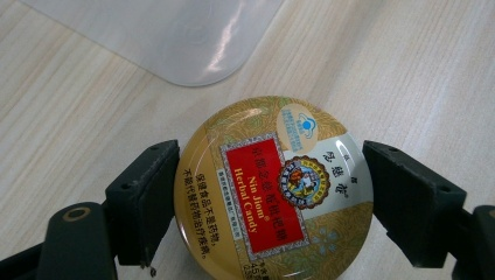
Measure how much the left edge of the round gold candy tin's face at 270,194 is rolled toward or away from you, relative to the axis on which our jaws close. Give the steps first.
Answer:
Normal (right, down, forward): x=0.00, y=-0.13, z=-0.99
Line between the fingertips: x=1.00, y=0.01, z=0.00
Result: 0°.
